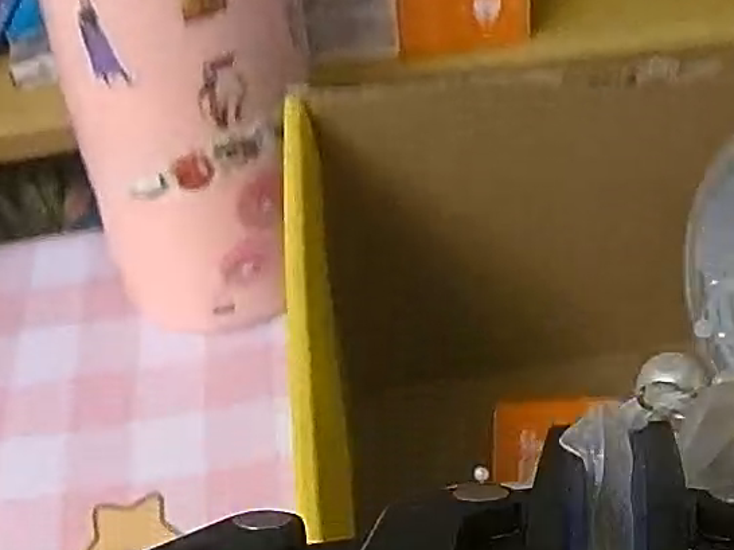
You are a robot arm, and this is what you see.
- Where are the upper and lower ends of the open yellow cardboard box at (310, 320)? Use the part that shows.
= (303, 99) and (327, 539)
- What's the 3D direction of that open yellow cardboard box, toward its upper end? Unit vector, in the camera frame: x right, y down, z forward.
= (-0.07, -0.68, 0.73)
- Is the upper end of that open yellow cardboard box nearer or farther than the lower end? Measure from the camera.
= Farther
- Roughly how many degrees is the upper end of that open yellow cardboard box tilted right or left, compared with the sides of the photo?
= Left by 3 degrees
